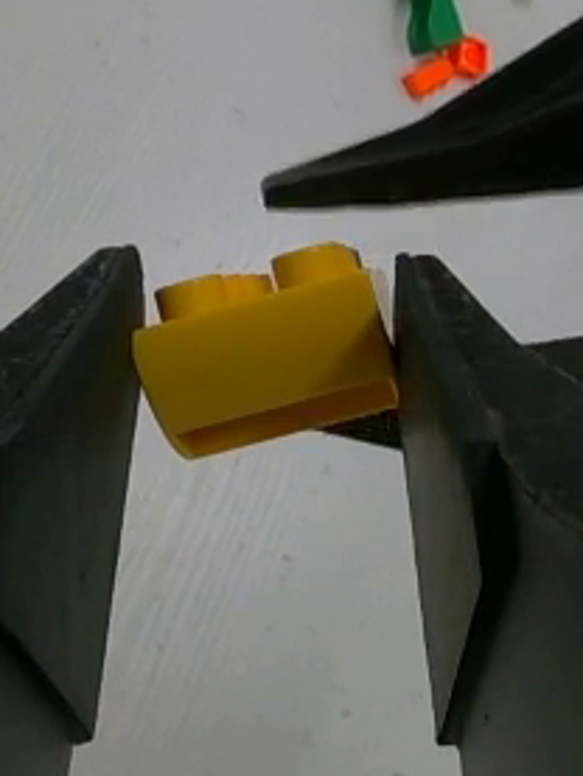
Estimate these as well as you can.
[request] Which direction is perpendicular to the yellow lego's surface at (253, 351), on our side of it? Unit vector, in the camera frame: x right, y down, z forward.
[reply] x=0.01, y=0.26, z=-0.97
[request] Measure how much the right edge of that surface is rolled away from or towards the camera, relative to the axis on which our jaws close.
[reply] 2 degrees away from the camera
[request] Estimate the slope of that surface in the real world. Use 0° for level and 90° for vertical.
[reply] 37 degrees
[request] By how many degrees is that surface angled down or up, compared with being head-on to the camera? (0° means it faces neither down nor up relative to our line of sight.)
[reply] 13 degrees down
